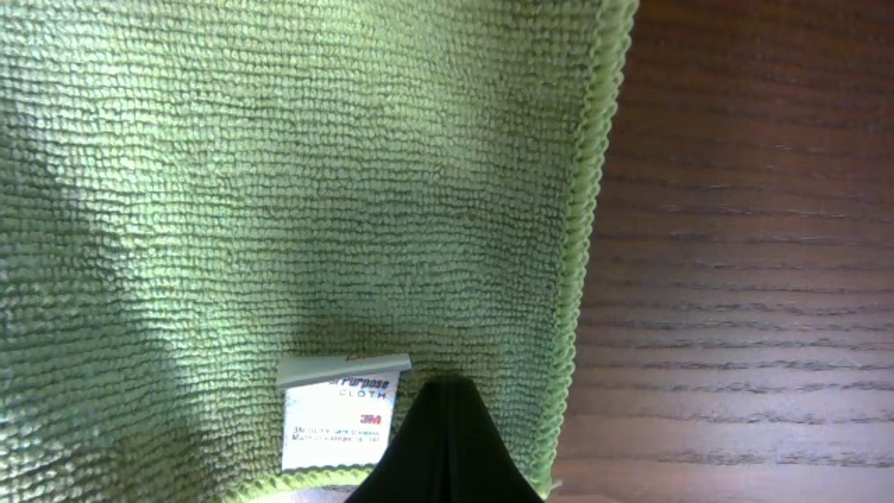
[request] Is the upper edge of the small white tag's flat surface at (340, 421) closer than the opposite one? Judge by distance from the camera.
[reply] Yes
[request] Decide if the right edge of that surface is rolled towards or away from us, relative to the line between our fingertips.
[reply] Away from us
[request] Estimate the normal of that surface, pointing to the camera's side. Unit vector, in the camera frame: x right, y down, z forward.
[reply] (0.15, 0.31, -0.94)
